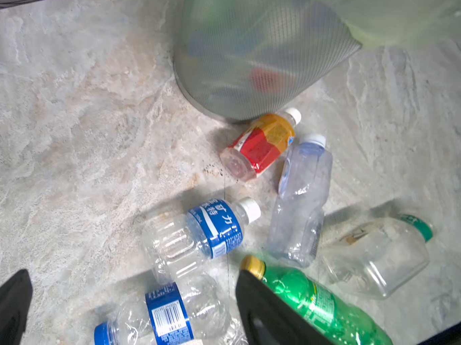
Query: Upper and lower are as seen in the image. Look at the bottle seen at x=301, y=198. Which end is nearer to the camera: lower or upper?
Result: lower
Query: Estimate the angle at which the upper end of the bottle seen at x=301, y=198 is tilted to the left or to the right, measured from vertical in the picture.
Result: 9 degrees right
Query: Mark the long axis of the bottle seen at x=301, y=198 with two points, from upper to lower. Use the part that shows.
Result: x=311, y=133 and x=290, y=264
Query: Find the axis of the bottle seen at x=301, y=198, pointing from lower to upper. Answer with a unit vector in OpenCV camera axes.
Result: x=0.25, y=-0.90, z=0.35
